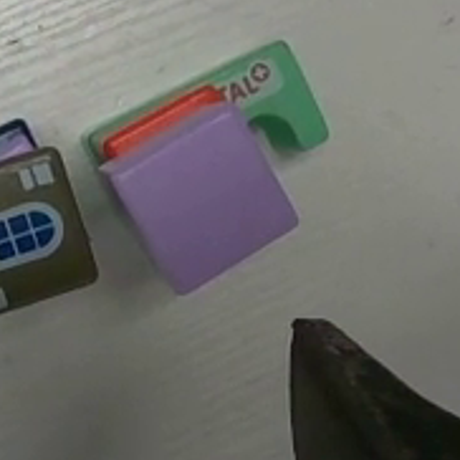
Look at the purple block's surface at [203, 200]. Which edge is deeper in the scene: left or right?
The right edge
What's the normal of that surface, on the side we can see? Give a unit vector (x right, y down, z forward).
x=0.19, y=0.08, z=-0.98
